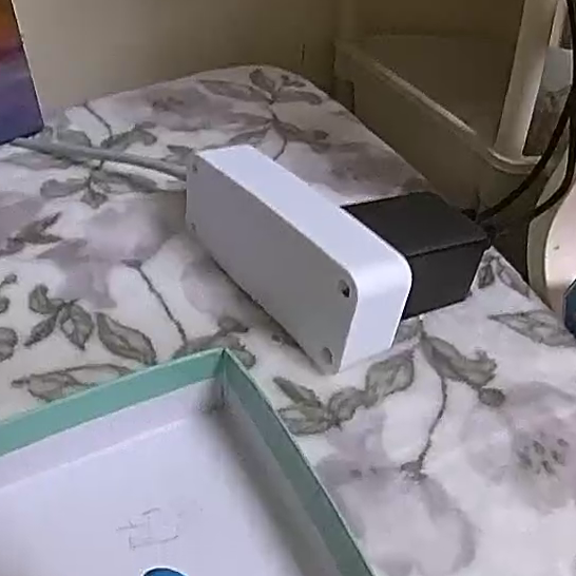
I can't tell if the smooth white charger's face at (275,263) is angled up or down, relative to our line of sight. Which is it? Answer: Down.
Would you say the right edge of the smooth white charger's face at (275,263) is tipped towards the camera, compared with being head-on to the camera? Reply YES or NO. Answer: YES
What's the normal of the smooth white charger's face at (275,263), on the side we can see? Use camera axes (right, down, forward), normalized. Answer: [-0.79, 0.24, -0.56]
